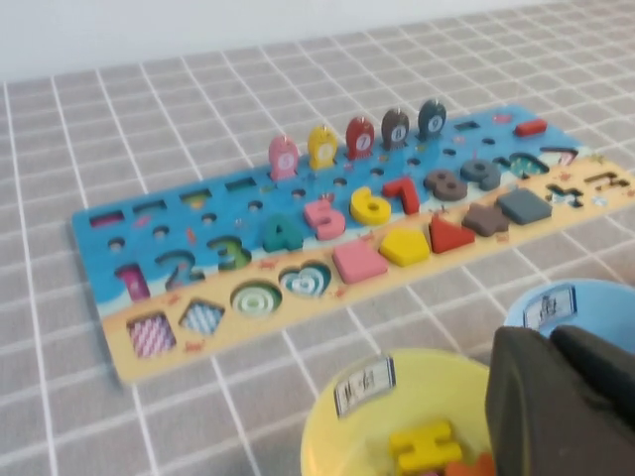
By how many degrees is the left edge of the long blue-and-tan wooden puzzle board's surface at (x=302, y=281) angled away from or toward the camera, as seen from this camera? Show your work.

Normal (right, down, forward): [0.01, -0.76, -0.65]
Result: 0 degrees

